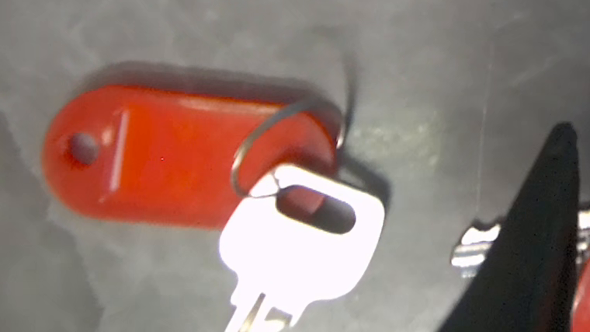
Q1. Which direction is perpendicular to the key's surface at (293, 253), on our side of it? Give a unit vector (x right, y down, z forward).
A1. (-0.34, 0.49, -0.80)

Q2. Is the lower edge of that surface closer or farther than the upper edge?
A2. farther

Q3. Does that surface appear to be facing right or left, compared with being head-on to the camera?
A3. left

